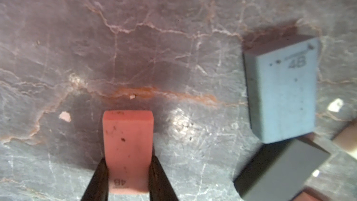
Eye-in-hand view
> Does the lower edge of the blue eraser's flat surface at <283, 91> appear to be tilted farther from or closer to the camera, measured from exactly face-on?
farther from the camera
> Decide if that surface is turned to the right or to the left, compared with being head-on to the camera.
to the right
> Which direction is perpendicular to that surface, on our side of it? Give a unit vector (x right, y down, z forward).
(0.25, 0.45, -0.85)
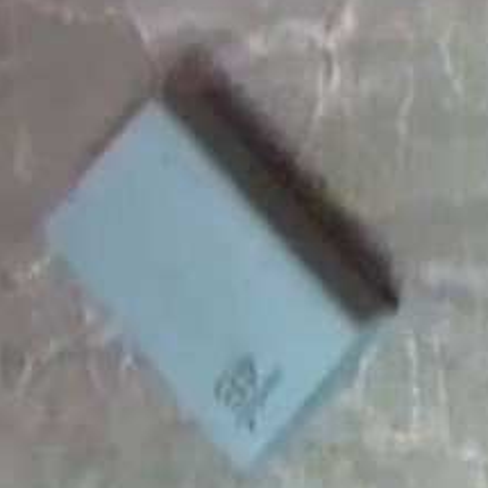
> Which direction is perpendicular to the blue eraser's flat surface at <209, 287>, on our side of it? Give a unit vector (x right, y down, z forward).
(-0.58, 0.15, -0.80)
